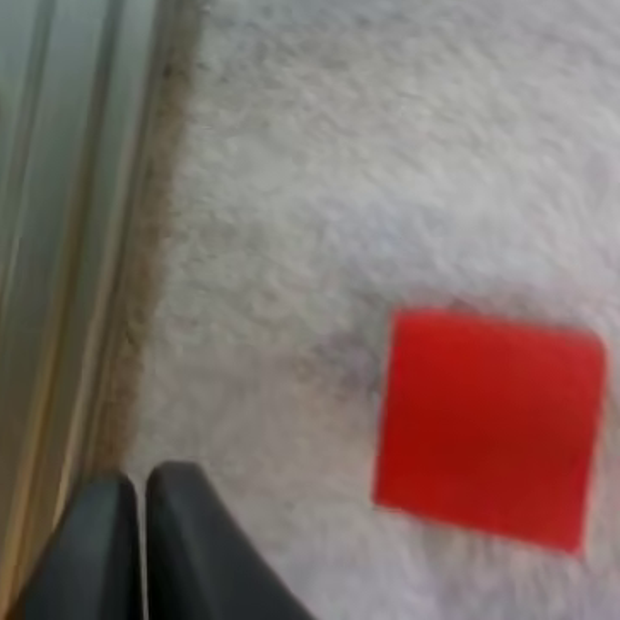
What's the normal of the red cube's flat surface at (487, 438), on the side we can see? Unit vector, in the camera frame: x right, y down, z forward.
[-0.16, 0.02, -0.99]
